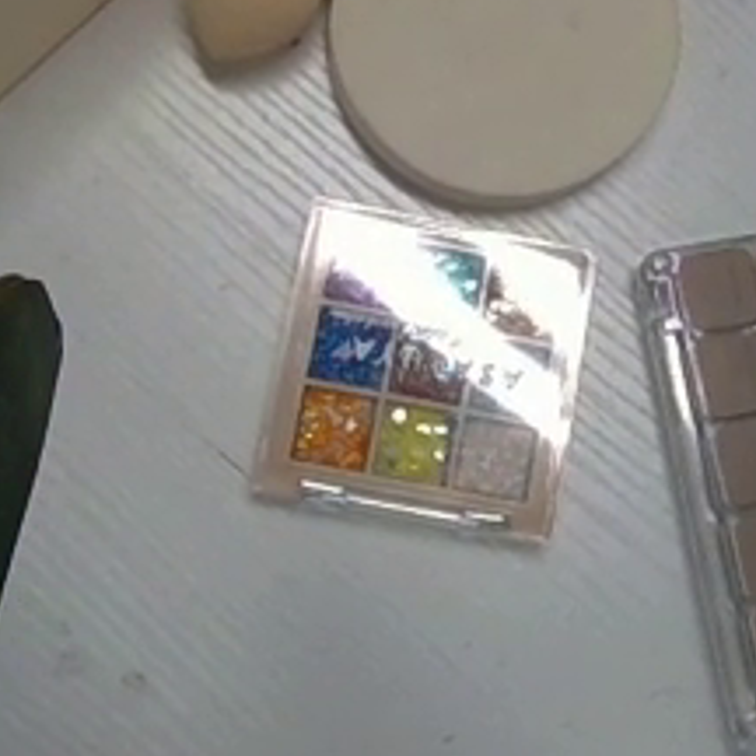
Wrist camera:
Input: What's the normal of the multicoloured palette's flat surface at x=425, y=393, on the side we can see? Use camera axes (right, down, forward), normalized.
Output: (0.04, -0.11, -0.99)
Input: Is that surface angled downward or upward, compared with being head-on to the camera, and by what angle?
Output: up by 6 degrees
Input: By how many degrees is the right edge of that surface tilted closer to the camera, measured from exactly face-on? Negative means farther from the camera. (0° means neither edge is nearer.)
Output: -4
